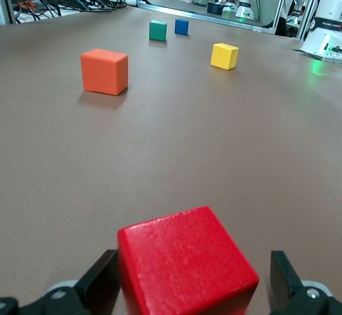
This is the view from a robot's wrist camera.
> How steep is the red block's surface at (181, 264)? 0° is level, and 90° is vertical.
1 deg
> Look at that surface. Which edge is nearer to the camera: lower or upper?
Lower
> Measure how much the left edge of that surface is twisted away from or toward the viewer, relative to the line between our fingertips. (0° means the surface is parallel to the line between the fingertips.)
12 deg toward
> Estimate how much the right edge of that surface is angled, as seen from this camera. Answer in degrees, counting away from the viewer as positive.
7
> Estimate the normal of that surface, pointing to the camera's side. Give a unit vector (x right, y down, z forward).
[0.09, -0.82, -0.56]
